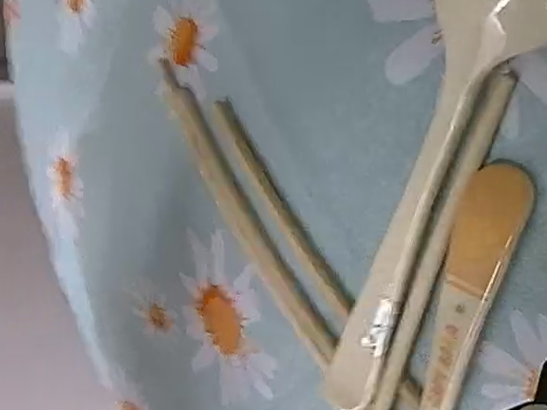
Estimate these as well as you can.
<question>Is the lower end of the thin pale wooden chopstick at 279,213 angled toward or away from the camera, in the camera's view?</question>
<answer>Toward the camera.</answer>
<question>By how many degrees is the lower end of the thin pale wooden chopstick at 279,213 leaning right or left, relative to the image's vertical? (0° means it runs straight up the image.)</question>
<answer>Right by 32 degrees.</answer>
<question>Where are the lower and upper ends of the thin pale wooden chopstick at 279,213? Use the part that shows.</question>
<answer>353,320 and 215,101</answer>
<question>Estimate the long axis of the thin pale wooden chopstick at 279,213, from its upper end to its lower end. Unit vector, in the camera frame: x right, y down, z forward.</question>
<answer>[0.50, 0.75, -0.43]</answer>
